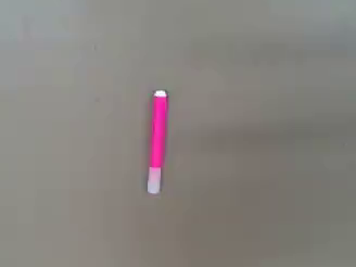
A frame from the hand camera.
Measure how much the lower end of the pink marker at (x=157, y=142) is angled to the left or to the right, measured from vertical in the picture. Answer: to the left by 5 degrees
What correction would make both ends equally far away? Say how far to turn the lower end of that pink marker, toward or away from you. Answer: turn it toward me by 14 degrees
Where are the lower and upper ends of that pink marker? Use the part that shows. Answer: (x=153, y=193) and (x=162, y=90)
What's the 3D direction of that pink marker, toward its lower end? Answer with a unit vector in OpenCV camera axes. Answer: x=-0.10, y=0.97, z=0.21
